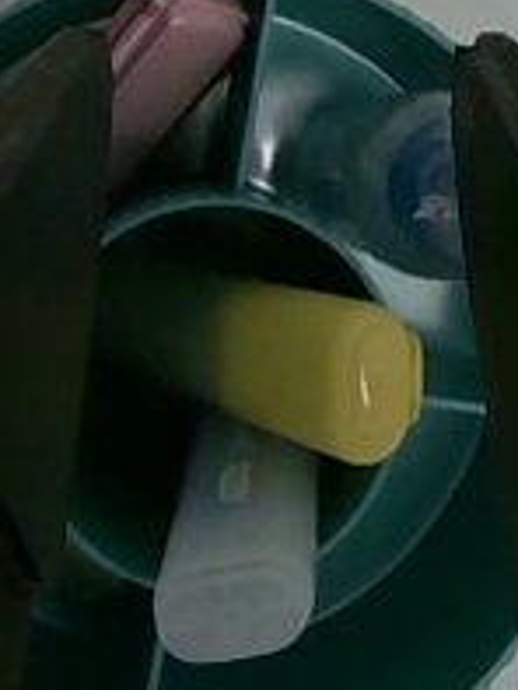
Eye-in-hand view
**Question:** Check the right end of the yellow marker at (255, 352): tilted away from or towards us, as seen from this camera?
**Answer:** Towards us.

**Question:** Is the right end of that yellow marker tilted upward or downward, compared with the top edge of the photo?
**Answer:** Downward.

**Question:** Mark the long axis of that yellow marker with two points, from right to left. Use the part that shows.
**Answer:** (420, 409) and (93, 295)

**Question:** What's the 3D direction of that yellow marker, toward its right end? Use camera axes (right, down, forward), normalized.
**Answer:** (0.62, 0.20, -0.76)

